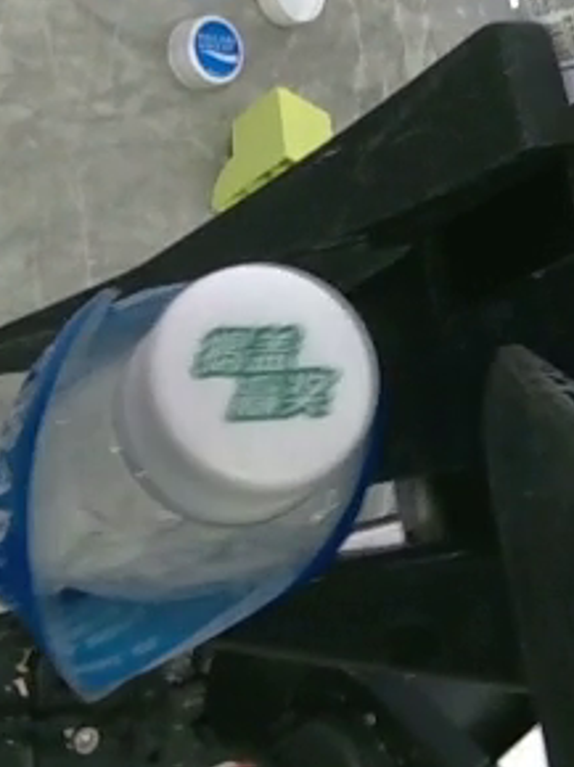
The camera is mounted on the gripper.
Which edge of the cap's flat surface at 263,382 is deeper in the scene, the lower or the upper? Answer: The upper edge
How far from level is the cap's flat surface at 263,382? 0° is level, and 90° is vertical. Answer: 31 deg
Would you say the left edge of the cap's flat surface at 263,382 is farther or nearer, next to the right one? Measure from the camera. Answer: Nearer
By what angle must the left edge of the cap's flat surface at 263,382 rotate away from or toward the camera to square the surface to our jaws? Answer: Turn it 14 deg away from the camera
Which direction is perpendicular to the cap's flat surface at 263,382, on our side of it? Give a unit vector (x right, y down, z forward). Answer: (0.25, -0.23, -0.94)
